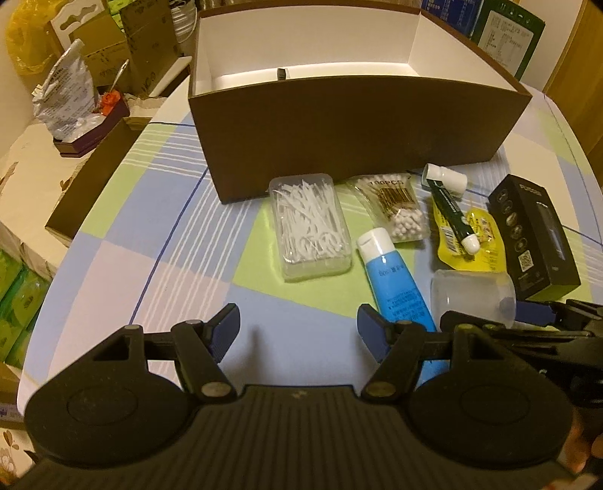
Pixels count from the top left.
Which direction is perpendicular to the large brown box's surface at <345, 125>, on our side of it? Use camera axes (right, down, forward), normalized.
(0.25, 0.87, -0.42)

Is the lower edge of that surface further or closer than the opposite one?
Further

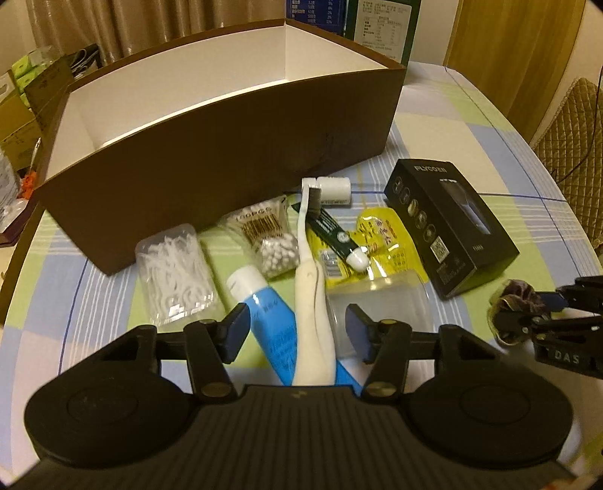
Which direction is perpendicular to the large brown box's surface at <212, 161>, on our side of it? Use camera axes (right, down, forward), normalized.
(0.54, 0.72, -0.44)

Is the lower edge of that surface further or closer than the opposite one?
Further

